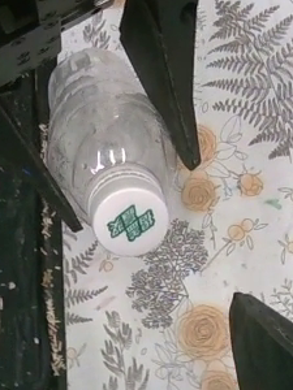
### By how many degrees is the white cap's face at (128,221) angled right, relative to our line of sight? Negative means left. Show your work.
Normal (right, down, forward): [0.15, 0.37, -0.92]
Result: 7

